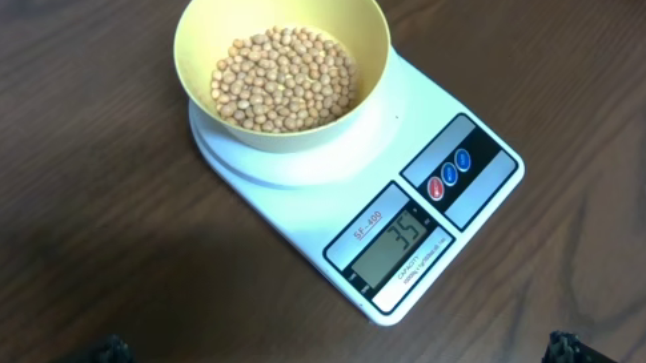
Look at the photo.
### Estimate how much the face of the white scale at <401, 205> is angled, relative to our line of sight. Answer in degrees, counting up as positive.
18

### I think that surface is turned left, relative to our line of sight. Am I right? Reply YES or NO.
NO

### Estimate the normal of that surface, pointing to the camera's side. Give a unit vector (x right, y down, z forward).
x=0.09, y=-0.35, z=-0.93

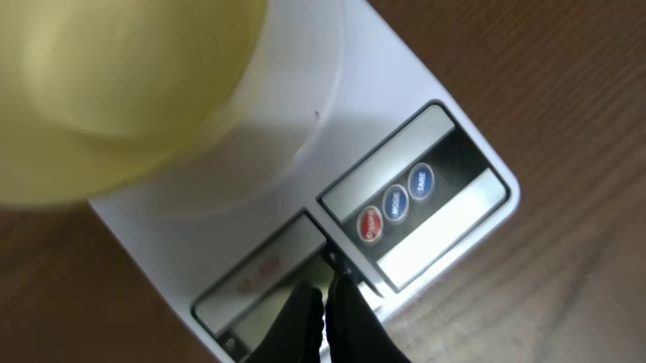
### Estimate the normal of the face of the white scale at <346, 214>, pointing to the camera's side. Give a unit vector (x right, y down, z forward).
x=0.03, y=0.04, z=-1.00

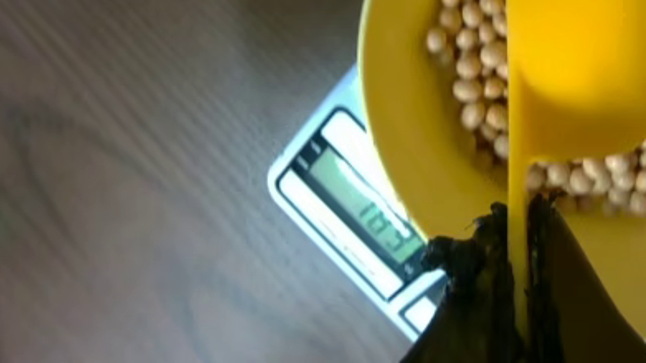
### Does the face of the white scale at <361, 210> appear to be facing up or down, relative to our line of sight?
Down.

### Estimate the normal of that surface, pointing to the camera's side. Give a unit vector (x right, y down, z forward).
x=-0.54, y=0.46, z=-0.71

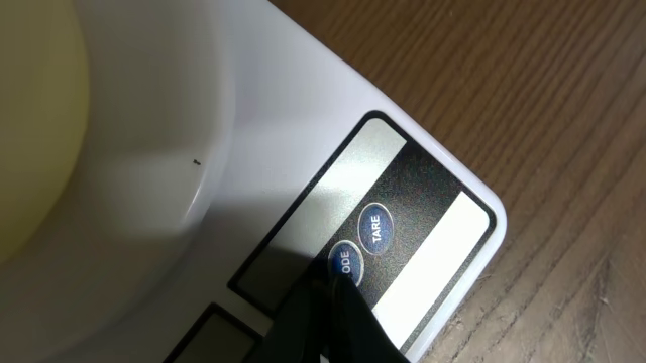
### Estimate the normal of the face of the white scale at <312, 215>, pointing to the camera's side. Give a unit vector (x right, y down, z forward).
x=0.16, y=-0.04, z=-0.99

